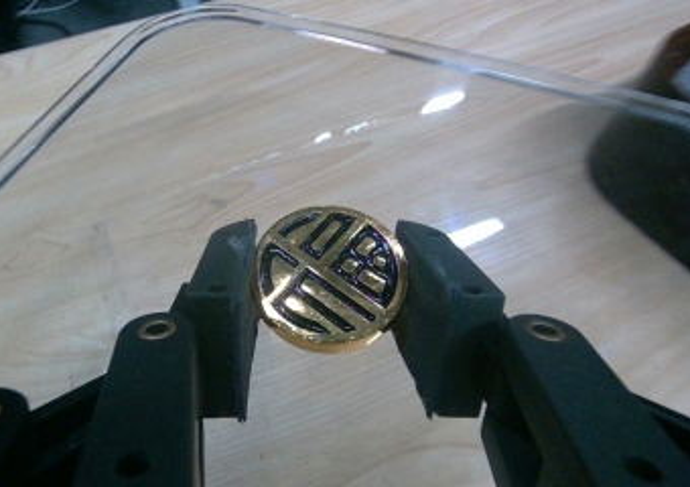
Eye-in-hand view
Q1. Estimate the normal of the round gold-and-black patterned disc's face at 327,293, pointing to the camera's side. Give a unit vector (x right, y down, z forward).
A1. x=0.08, y=-0.42, z=-0.90

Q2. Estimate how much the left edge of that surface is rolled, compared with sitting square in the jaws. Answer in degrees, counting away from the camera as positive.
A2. 3

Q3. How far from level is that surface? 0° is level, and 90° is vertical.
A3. 9°

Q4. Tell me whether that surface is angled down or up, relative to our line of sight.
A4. Up

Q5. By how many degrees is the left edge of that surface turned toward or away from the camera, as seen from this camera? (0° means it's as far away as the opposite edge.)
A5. Toward by 3°

